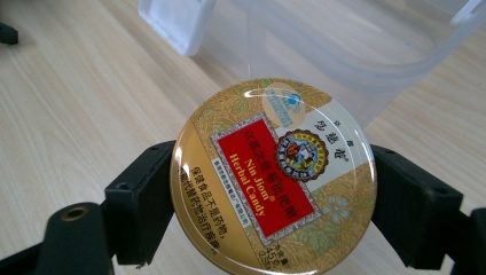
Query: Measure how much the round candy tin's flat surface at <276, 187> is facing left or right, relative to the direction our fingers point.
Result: 2 degrees left.
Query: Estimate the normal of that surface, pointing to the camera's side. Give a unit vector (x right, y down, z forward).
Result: (-0.02, -0.28, -0.96)
